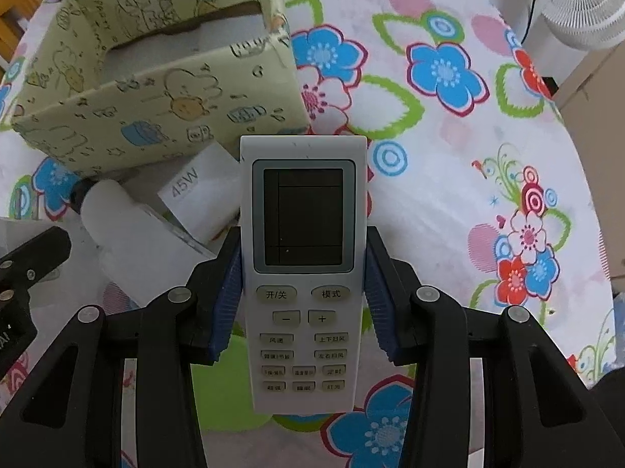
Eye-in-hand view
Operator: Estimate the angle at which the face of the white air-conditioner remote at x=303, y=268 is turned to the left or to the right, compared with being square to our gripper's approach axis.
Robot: right by 1 degree
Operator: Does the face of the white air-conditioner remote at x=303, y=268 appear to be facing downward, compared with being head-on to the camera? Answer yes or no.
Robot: yes
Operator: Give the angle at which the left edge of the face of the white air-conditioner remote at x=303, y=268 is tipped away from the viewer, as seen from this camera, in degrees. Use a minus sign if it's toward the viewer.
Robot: -1
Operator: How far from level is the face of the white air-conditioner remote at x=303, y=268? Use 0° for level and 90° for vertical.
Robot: 21 degrees
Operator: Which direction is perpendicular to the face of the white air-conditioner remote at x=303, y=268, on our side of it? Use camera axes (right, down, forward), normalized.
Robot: [0.05, 0.20, -0.98]
